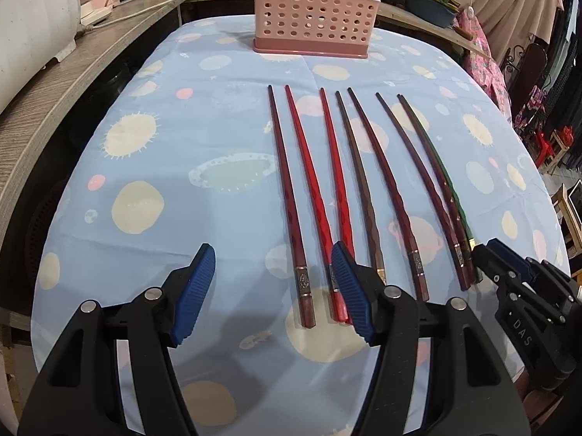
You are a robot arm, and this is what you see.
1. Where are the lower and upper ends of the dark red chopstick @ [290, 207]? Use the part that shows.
[309, 328] and [268, 85]
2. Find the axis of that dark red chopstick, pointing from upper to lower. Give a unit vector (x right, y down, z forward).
(0.15, 0.89, -0.42)
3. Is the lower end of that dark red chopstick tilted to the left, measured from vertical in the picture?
Nope.
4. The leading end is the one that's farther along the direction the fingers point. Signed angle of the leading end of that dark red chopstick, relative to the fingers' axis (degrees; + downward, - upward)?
-40
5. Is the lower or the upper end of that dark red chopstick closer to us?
Lower.
